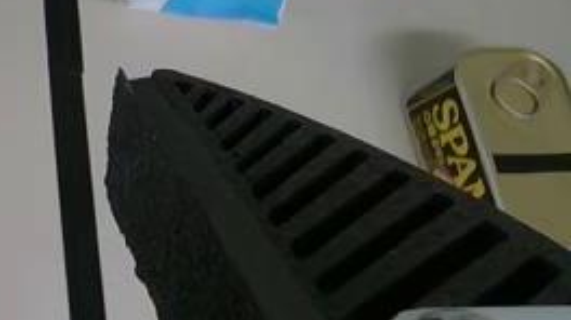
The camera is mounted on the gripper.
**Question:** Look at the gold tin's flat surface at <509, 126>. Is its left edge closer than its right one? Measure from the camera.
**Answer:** yes

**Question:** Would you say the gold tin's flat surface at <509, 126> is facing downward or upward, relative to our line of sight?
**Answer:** upward

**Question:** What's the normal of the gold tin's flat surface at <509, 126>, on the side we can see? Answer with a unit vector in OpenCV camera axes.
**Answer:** [0.40, -0.29, -0.87]

